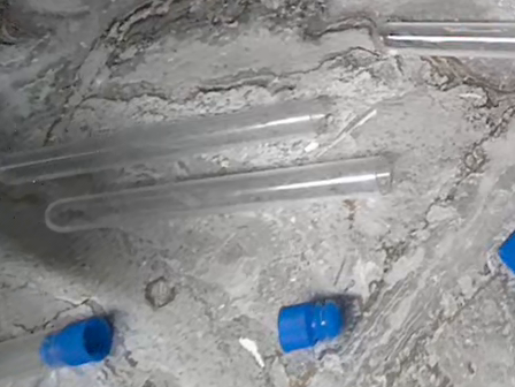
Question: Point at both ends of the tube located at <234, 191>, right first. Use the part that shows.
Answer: <391, 170> and <46, 217>

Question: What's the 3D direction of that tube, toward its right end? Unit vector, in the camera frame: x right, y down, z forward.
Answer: (0.85, -0.09, -0.52)

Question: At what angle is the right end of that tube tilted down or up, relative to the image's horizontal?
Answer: up by 8°

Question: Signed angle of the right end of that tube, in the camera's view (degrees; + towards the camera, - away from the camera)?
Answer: 34

